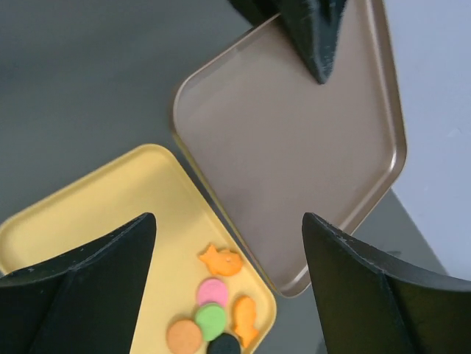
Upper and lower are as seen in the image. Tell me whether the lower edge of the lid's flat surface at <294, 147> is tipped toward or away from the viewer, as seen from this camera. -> away
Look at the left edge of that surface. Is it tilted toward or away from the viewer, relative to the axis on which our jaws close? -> toward
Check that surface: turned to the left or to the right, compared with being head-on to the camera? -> right
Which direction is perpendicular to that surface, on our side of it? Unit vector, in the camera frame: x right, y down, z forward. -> (0.55, 0.21, -0.81)
